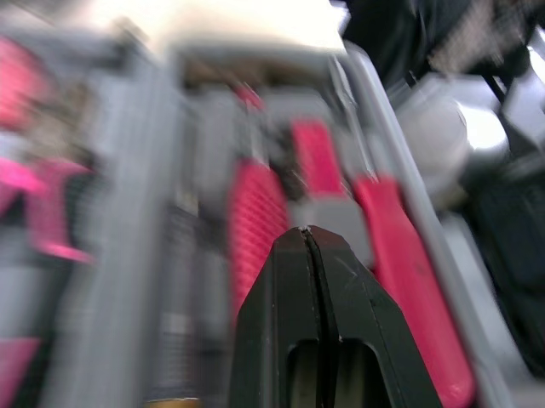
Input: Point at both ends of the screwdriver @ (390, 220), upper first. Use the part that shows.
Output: (329, 60) and (459, 407)
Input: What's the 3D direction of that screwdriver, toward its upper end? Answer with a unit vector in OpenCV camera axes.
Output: [-0.09, -0.79, 0.61]
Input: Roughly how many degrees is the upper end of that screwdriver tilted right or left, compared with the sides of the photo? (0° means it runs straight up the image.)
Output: Left by 20 degrees.
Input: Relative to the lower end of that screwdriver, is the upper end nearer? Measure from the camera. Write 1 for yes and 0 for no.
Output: 0
